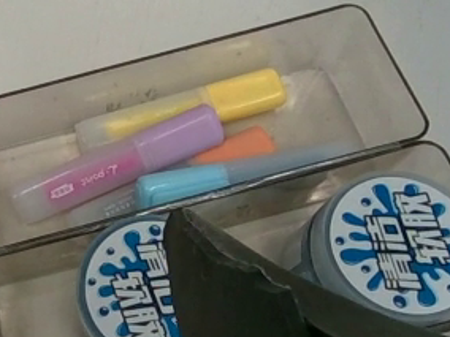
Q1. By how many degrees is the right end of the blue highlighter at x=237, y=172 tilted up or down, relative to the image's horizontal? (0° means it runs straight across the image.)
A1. 12 degrees up

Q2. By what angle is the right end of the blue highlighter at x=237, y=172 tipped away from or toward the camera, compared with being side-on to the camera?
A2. 26 degrees away

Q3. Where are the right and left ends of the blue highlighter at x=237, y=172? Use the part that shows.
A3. x=350, y=147 and x=134, y=195

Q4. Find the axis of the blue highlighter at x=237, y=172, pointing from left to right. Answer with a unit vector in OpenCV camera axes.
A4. (0.89, -0.20, 0.42)

